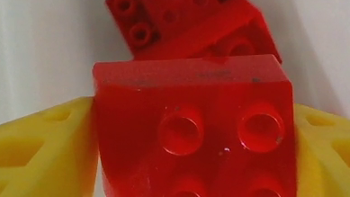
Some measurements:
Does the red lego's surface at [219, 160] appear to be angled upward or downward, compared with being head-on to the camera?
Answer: downward
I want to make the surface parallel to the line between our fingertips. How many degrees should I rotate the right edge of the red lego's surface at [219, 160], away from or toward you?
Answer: turn it 3° away from me
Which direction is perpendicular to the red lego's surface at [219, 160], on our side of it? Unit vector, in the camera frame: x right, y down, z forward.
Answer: [-0.09, 0.33, -0.94]
